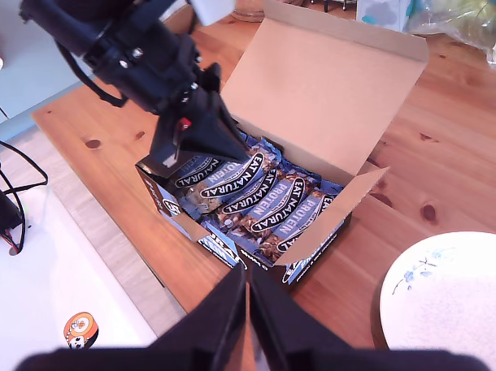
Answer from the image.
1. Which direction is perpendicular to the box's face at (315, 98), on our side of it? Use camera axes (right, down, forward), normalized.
[-0.48, -0.25, -0.84]
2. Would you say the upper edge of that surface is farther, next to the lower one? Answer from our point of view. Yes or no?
Yes
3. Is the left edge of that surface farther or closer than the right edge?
Farther
